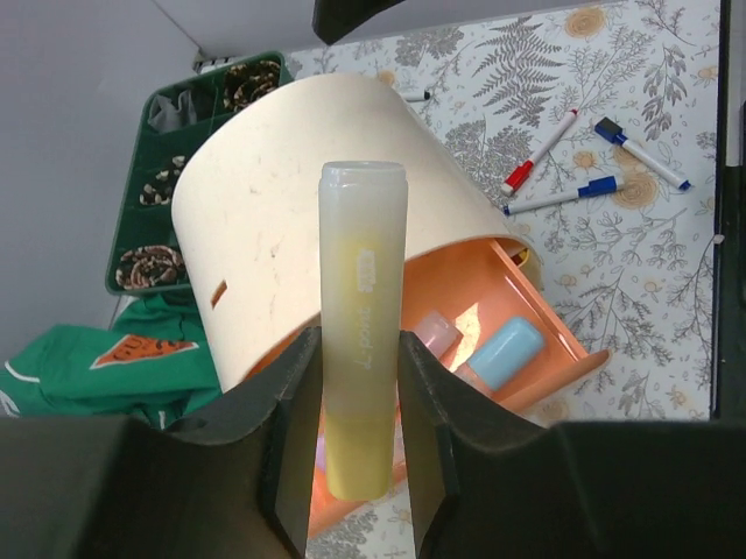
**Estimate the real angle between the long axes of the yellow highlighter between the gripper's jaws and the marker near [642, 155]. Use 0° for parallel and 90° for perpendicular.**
59 degrees

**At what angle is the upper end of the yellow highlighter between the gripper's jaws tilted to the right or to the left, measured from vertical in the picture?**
0 degrees

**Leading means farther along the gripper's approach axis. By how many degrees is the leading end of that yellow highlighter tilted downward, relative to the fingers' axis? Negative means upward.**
-60

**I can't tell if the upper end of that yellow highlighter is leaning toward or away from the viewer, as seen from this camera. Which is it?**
toward

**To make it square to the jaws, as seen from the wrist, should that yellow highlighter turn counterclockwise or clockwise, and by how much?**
0 degrees

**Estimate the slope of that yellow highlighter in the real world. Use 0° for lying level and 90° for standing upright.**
35 degrees

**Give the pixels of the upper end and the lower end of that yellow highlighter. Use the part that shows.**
[362, 161] and [360, 500]

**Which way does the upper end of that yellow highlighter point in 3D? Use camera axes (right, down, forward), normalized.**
x=0.01, y=-0.94, z=-0.34

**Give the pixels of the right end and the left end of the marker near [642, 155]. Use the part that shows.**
[688, 189] and [598, 122]

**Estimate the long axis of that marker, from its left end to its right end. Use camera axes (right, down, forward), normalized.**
x=0.54, y=0.72, z=-0.44

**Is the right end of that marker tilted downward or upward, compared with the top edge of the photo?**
down

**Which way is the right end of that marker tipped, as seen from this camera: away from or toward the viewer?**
toward

